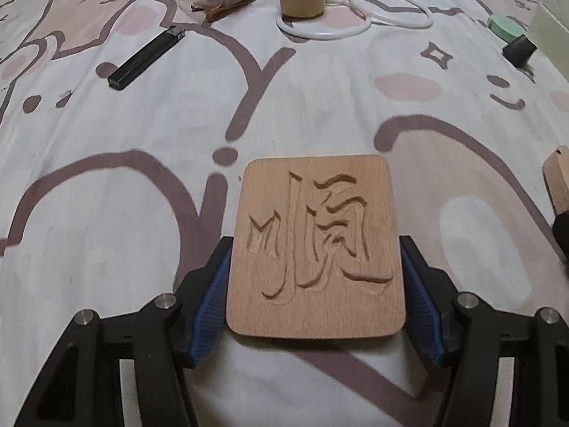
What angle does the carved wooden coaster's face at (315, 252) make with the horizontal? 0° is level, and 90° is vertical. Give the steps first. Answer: Normal (right, down, forward): [-0.14, -0.48, -0.87]
Up: [-0.04, -0.44, -0.90]
Result: 6°
